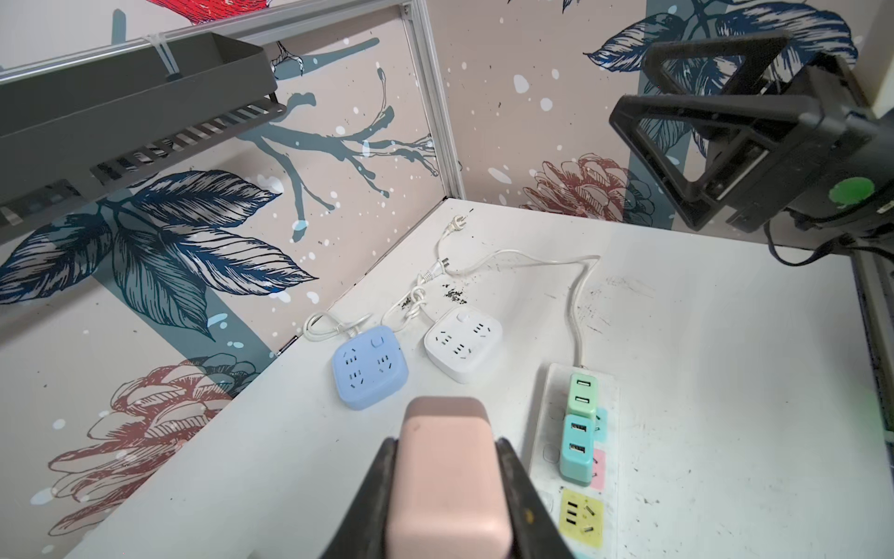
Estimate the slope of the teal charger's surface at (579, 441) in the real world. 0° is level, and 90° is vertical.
2 deg
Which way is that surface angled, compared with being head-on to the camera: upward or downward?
Up
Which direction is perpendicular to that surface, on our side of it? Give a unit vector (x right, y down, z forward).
[-0.19, -0.76, -0.62]
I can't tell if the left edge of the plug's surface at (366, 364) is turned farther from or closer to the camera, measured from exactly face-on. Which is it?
Farther
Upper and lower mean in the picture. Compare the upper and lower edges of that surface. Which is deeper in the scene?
Upper
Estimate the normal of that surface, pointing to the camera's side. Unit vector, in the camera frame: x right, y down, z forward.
[-0.17, -0.67, -0.72]
